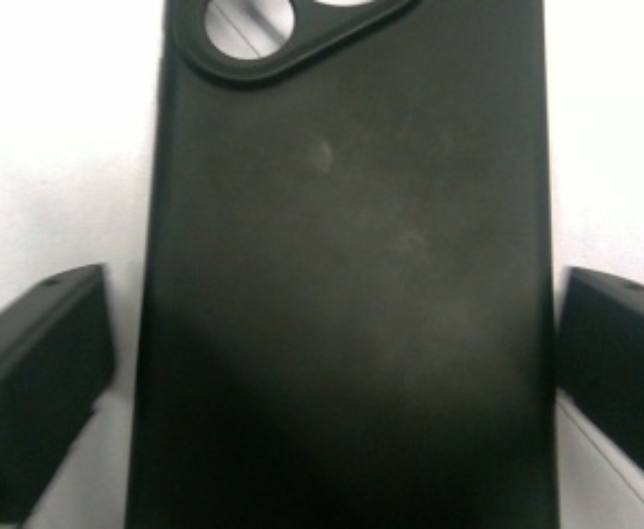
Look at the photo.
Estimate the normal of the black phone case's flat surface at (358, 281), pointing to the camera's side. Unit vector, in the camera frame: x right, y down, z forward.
[0.06, -0.09, -0.99]

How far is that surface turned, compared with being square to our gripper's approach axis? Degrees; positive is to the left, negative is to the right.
1

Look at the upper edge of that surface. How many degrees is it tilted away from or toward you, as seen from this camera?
Away by 3 deg

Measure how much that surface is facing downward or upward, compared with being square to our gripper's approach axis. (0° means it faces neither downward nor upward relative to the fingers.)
Up by 23 deg

